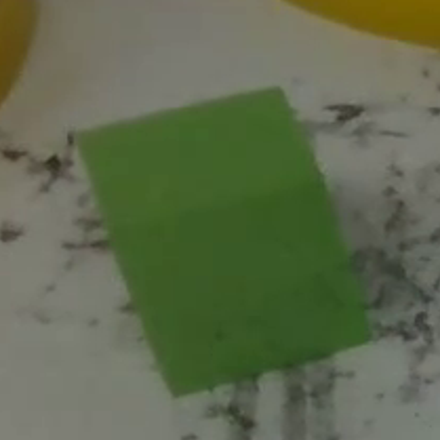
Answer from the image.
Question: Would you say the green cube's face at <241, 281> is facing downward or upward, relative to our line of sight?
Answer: downward

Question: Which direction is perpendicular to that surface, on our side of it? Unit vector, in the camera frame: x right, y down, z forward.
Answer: [0.09, 0.48, -0.87]

